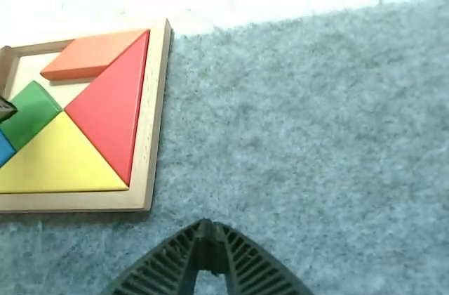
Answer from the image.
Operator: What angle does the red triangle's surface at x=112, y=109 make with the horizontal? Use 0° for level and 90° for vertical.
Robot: 0 deg
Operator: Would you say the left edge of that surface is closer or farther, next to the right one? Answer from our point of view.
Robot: Farther
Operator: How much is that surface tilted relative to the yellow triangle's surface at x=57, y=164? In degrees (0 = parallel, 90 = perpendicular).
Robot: 0 deg
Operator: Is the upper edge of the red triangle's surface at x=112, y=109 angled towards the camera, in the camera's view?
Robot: No
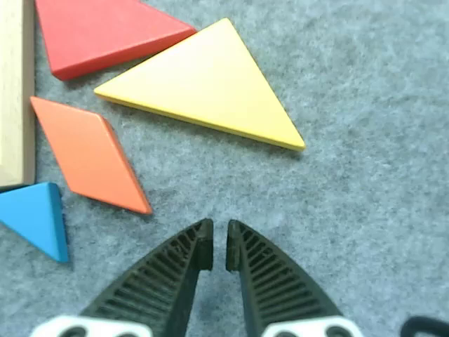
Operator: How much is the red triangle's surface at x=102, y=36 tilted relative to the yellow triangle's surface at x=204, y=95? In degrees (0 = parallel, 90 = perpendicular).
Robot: 1 deg
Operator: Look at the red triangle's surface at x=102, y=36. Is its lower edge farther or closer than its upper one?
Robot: Closer
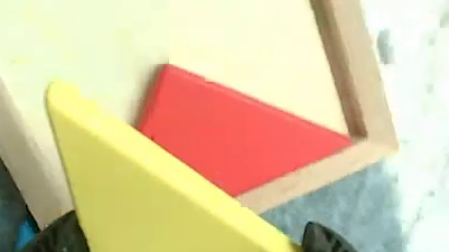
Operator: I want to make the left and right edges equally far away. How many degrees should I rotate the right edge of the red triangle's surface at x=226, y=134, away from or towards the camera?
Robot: Turn it towards the camera by 13 deg
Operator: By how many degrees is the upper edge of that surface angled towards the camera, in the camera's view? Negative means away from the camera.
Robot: 17
